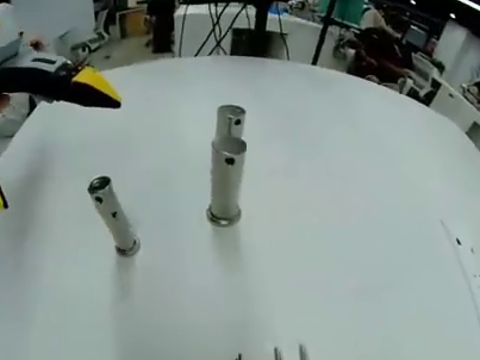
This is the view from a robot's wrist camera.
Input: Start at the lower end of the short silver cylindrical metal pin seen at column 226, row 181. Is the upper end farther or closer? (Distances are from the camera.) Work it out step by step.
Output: Ends: upper column 231, row 137; lower column 222, row 226
Axis, lower to upper (right, down, forward): (0.11, -0.74, -0.67)
Result: closer
